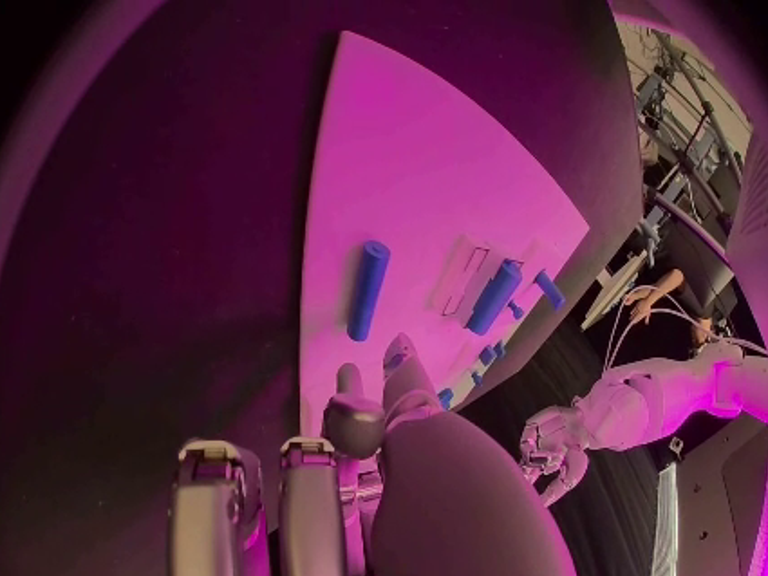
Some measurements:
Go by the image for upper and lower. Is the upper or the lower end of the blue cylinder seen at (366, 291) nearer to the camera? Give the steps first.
Ends: upper (379, 242); lower (355, 340)
Axis, lower to upper (right, down, forward): x=0.29, y=-0.80, z=-0.53
Result: The upper end

